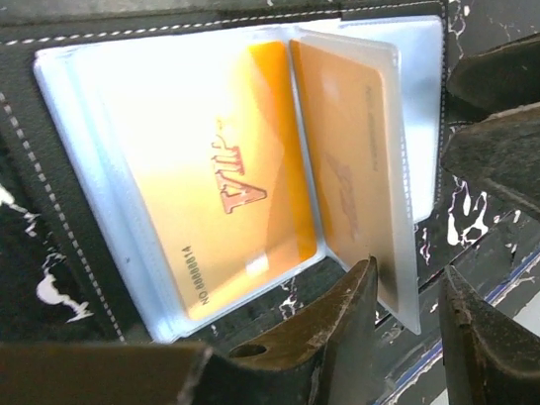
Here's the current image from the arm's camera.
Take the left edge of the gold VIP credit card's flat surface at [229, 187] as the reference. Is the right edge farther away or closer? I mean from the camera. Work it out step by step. Normal (right, down, forward): x=0.48, y=0.34, z=-0.81
Result: farther away
